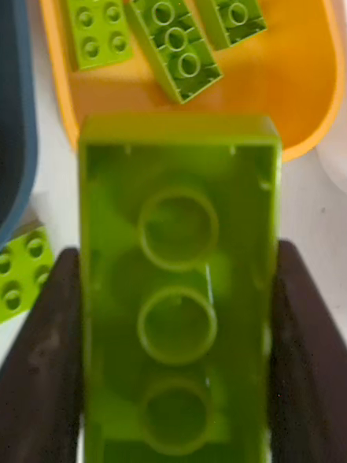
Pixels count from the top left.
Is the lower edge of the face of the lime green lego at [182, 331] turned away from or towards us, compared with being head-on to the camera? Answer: away
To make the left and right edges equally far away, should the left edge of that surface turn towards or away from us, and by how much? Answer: turn it away from us by 2°
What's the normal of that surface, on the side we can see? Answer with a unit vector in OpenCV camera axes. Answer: (0.01, 0.43, -0.90)
